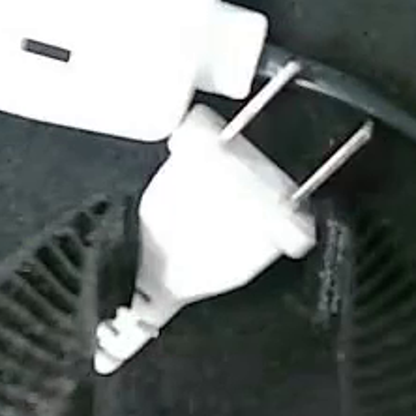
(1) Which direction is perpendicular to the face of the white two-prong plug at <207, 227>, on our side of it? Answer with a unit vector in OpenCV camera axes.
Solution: x=-0.20, y=0.29, z=-0.93
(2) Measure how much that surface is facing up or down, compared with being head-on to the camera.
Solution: 19° down
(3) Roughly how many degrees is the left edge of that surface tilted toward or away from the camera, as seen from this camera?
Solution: 12° away
